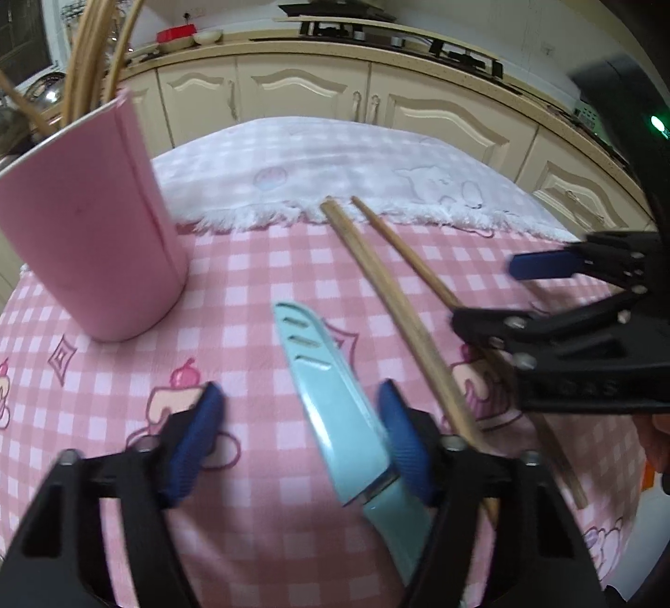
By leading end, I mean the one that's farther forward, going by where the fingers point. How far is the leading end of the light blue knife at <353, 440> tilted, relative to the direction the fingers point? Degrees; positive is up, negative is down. 35
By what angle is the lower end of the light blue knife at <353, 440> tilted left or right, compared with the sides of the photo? Right by 27 degrees
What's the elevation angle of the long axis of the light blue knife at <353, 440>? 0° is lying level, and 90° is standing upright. 6 degrees
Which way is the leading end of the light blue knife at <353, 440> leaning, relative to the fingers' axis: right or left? Left
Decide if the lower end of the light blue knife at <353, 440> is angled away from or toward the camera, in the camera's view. Toward
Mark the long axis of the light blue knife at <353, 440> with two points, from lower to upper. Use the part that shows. <424, 575> and <281, 299>
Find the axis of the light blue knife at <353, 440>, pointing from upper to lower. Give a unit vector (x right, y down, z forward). [0.45, 0.70, -0.55]
